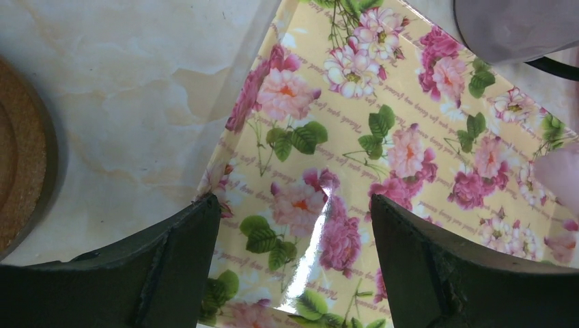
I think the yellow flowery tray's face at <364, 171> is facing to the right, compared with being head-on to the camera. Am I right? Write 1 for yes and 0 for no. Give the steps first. Normal (right, down, forward): x=0.32, y=-0.03, z=-0.95
Result: 1
